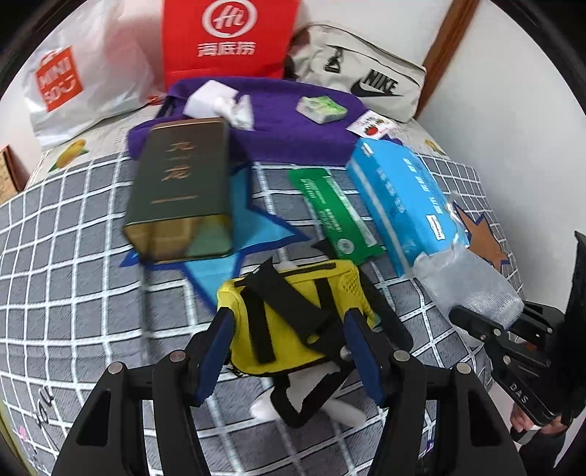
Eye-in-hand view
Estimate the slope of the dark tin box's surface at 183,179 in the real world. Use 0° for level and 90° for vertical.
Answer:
1°
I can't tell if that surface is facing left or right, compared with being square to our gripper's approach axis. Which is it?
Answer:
right
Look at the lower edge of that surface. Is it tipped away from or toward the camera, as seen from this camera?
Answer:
toward
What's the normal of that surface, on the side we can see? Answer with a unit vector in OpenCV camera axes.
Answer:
x=0.24, y=-0.50, z=-0.83
